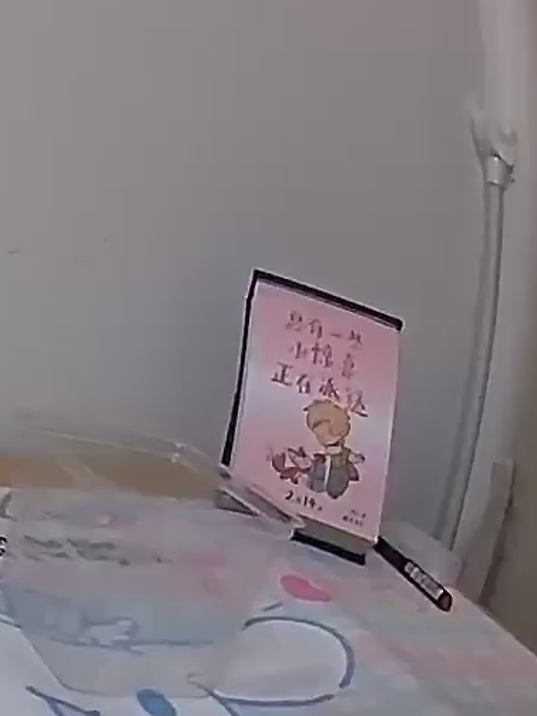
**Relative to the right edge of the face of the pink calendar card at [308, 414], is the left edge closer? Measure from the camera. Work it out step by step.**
Normal (right, down, forward): (0.17, -0.35, -0.92)
Result: Yep.

